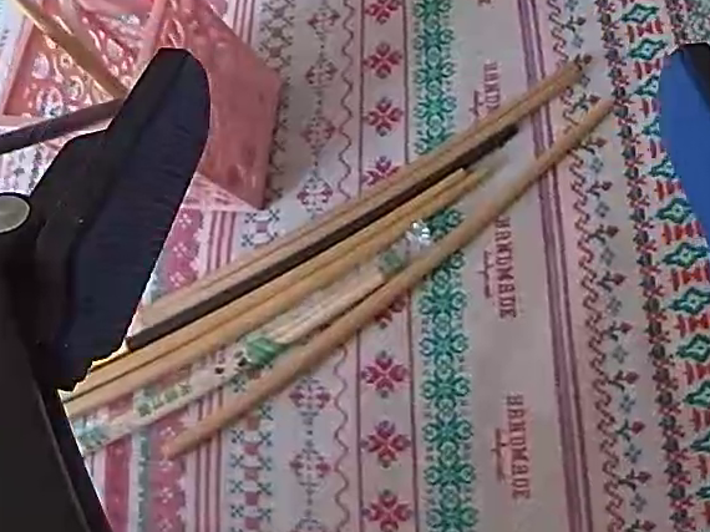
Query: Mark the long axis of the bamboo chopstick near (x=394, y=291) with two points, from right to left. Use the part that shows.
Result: (x=610, y=100) and (x=162, y=455)
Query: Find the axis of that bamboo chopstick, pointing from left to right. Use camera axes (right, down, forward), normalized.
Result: (0.76, -0.63, -0.16)
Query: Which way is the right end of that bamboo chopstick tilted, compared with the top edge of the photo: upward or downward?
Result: Upward.
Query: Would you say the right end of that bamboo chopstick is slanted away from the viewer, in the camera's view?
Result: No.
